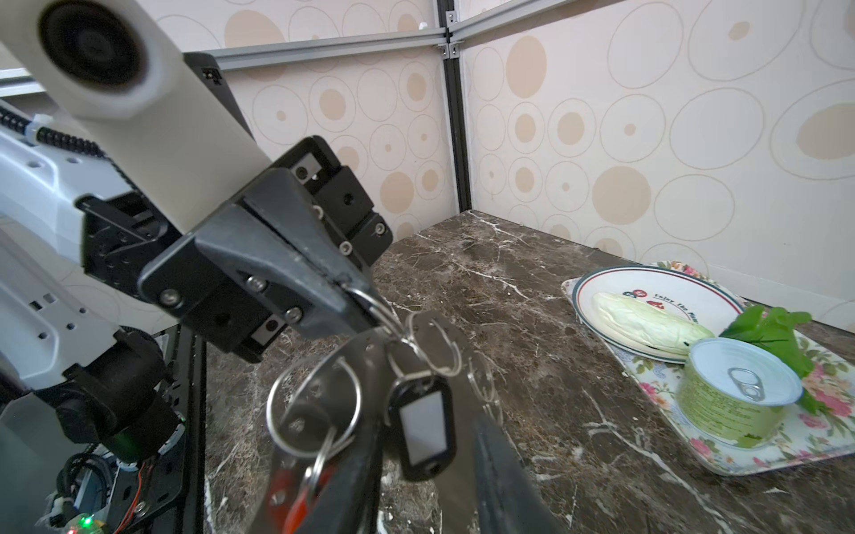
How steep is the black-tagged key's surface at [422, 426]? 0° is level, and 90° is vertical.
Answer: 81°.
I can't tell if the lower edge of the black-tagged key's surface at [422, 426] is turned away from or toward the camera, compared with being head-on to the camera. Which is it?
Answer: Away.
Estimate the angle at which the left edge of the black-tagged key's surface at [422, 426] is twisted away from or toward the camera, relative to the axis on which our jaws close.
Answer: 23° toward.
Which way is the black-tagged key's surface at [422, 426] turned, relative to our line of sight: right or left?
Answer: Right.
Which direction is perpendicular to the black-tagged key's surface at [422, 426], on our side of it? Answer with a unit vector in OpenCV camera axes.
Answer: (0.41, 0.25, -0.88)
